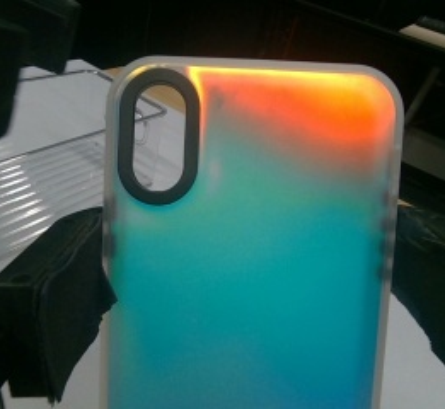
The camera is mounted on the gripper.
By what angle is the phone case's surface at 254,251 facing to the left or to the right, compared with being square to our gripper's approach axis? 0 degrees
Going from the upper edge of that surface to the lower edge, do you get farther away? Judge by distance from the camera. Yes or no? yes
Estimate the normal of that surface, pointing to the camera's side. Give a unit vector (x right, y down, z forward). [0.02, 0.08, -1.00]
